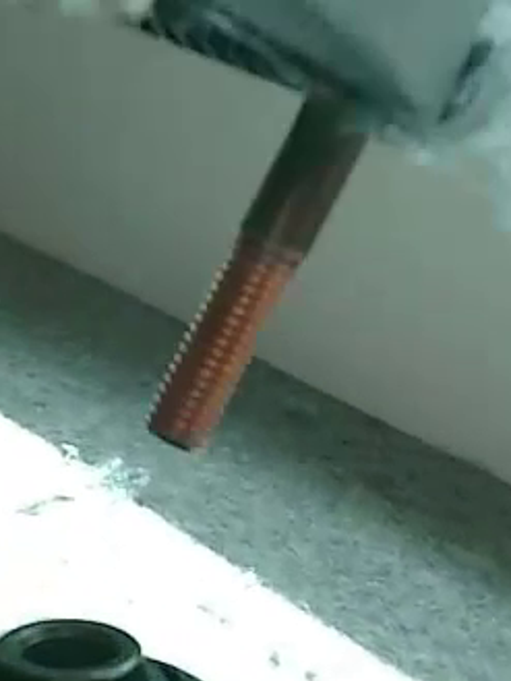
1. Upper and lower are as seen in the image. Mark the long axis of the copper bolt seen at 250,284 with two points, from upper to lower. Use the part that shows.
343,110 and 167,441
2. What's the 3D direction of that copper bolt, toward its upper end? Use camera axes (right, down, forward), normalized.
x=0.47, y=-0.88, z=0.06
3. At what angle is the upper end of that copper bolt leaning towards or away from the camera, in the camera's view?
6 deg away
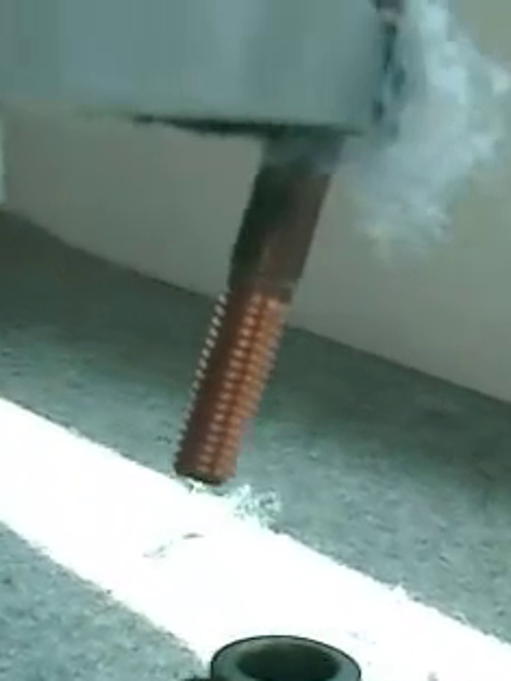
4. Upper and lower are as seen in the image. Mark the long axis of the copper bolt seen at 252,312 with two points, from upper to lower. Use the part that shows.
311,131 and 196,480
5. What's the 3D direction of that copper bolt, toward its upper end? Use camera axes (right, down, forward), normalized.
x=0.32, y=-0.95, z=0.01
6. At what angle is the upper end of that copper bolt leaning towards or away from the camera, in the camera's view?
2 deg away
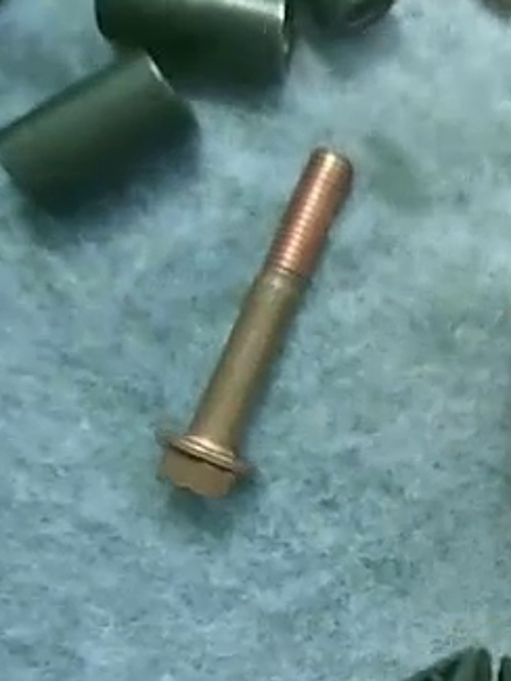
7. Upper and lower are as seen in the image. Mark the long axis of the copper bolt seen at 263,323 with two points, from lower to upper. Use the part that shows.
189,490 and 338,153
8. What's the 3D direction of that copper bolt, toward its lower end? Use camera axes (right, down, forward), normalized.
x=-0.41, y=0.91, z=-0.09
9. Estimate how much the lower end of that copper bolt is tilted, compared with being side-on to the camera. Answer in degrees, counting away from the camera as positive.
-6
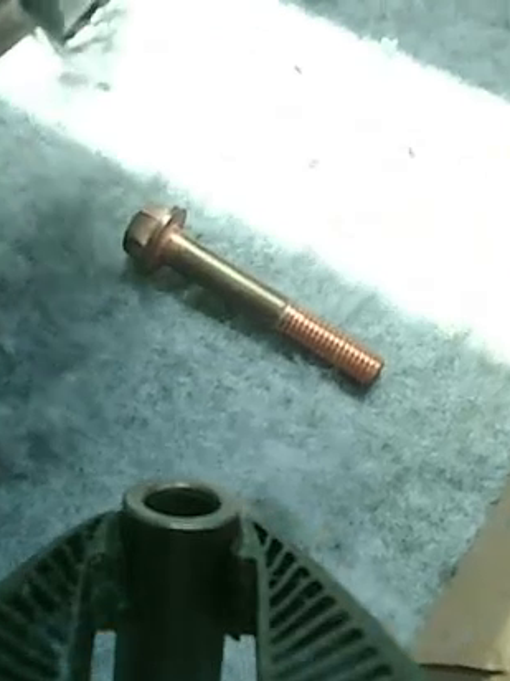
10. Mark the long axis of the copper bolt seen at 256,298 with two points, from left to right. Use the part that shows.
131,221 and 379,374
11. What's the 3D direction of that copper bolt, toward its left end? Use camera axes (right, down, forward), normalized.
x=-0.85, y=-0.52, z=0.06
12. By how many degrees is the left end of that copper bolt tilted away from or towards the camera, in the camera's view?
5 deg away
